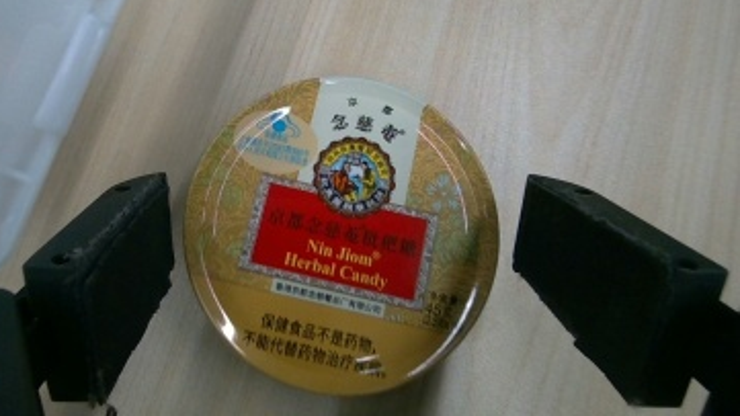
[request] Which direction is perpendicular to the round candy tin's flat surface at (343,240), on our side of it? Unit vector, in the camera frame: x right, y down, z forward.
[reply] x=0.18, y=-0.11, z=-0.98
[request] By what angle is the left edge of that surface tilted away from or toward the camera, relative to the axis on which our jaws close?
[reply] Toward by 2 degrees.
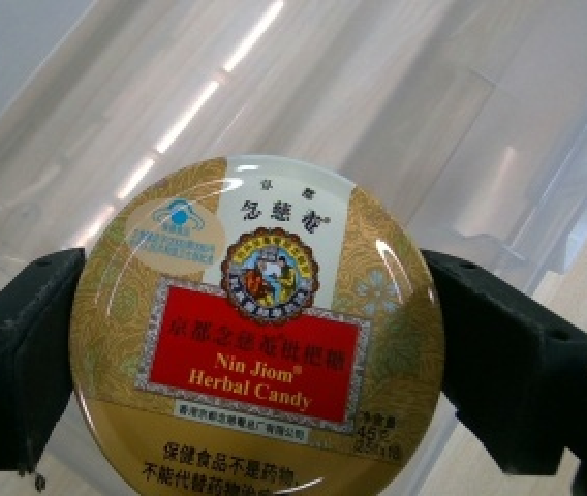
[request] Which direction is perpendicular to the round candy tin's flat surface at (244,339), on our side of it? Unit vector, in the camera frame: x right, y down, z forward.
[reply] x=0.17, y=-0.08, z=-0.98
